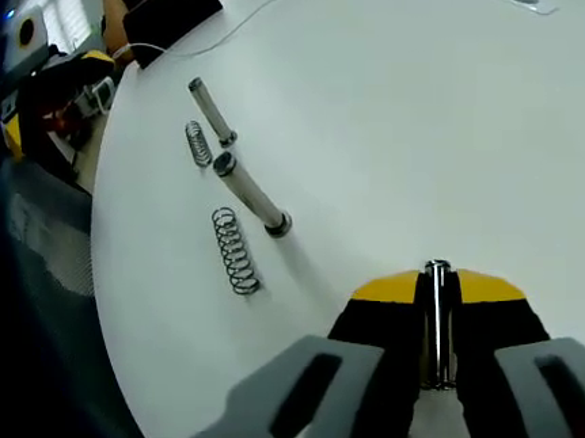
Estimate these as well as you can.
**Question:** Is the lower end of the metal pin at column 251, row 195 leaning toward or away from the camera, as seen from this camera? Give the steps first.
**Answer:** Ends: lower column 287, row 231; upper column 219, row 156
Axis, upper to lower (right, down, forward): x=0.41, y=0.43, z=0.81
Result: Away

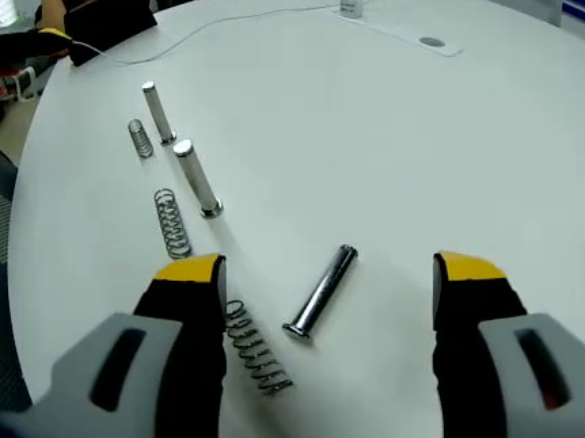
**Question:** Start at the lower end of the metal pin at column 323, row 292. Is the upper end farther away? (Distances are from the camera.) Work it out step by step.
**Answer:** Ends: upper column 350, row 246; lower column 294, row 336
Axis, lower to upper (right, down, forward): x=0.54, y=-0.71, z=0.45
Result: Yep

